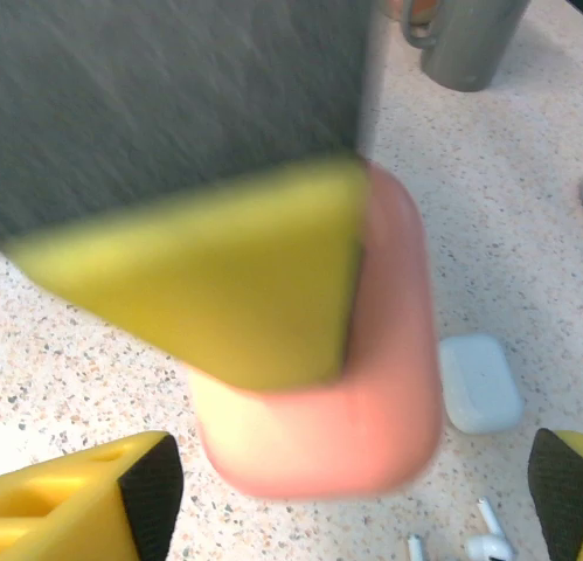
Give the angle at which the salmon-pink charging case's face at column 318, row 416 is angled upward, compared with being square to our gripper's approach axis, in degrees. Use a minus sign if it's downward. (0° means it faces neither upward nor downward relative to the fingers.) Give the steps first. Normal (right, down, forward): (-0.20, 0.15, -0.97)
Fingers: (0.12, -0.43, 0.89)
Result: 17
